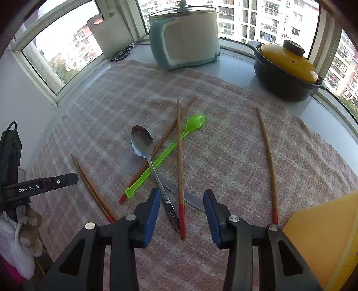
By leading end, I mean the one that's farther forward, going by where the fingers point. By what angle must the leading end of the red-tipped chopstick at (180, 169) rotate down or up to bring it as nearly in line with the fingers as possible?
turn it down by 51 deg
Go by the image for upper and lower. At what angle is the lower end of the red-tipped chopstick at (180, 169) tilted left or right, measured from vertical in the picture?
right by 2 deg
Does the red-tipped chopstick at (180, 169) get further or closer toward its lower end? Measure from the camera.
closer
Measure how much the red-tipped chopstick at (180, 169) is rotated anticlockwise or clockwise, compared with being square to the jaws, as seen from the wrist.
anticlockwise by 3 deg
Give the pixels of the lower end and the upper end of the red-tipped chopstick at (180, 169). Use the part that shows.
(182, 240) and (177, 99)
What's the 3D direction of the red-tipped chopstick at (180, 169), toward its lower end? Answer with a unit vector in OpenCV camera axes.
(0.03, 0.88, -0.48)
